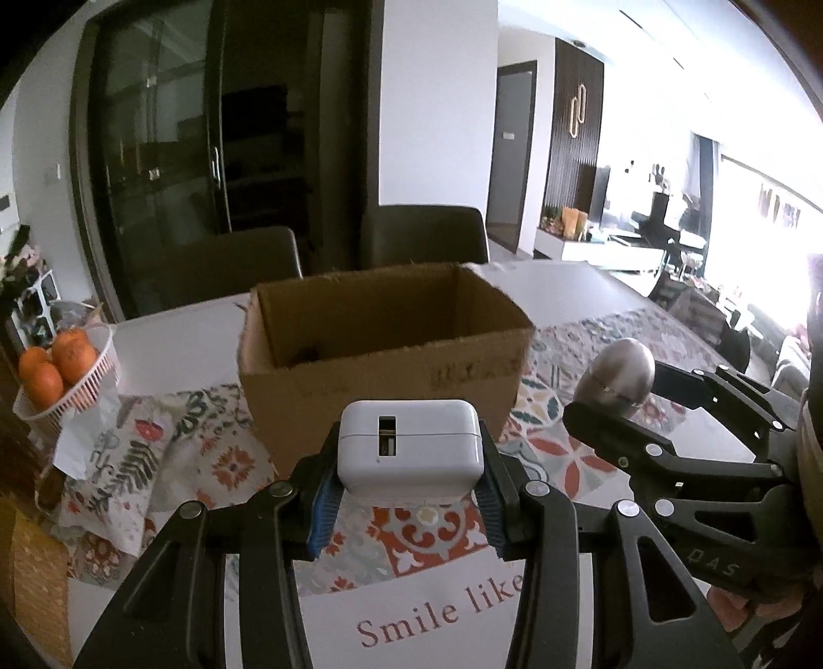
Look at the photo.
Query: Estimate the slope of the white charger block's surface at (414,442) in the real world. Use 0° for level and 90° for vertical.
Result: 18 degrees
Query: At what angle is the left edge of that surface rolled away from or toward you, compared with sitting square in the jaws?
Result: 1 degree away
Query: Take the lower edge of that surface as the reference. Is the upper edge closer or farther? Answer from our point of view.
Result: Farther
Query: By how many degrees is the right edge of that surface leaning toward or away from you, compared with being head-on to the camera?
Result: 1 degree away
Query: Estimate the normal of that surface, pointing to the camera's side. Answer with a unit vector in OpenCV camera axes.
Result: (0.01, -0.63, -0.78)
